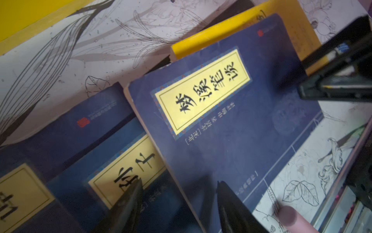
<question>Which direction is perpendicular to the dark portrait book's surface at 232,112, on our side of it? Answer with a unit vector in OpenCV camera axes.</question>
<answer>[0.39, -0.09, -0.92]</answer>
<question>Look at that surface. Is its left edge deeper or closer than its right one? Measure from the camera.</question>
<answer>Closer.</answer>
